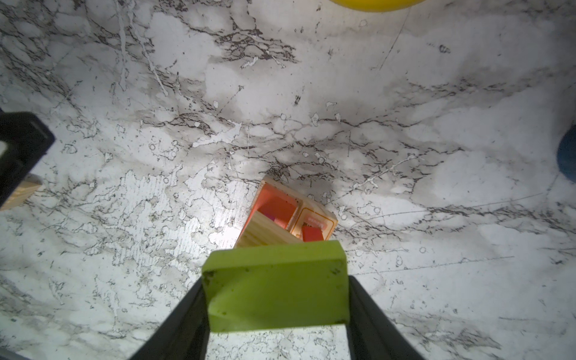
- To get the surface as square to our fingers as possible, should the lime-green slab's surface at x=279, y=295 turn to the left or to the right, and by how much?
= turn it to the right by 4 degrees
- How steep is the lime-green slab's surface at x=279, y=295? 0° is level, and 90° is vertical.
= 5 degrees
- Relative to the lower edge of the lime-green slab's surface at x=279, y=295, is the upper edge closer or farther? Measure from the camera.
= closer
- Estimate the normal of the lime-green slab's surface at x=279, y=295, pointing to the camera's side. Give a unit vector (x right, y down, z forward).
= x=-0.01, y=0.13, z=-0.99
